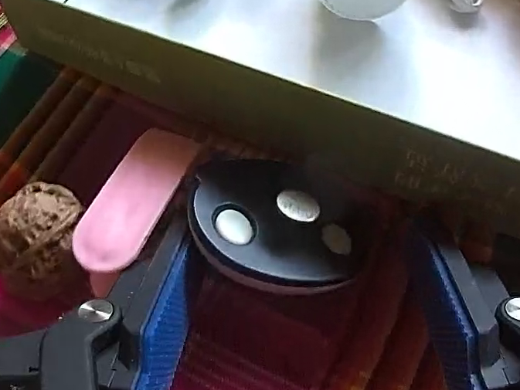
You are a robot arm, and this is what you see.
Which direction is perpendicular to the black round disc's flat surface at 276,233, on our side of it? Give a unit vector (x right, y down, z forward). x=0.23, y=-0.57, z=-0.78
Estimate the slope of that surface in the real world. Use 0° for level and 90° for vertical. 20°.
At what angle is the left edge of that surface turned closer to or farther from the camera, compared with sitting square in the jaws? Closer by 17°.
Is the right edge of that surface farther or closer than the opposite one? Farther.
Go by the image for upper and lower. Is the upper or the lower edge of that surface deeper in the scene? Upper.
